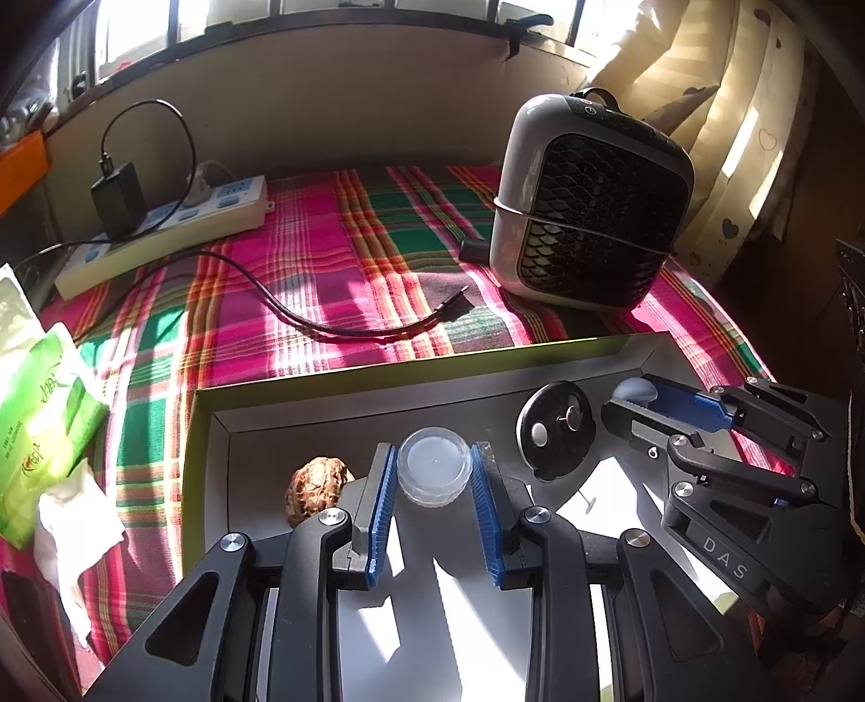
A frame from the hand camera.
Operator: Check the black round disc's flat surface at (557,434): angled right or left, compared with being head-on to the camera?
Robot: right
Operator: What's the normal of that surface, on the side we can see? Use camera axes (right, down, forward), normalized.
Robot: (0.36, -0.19, -0.91)
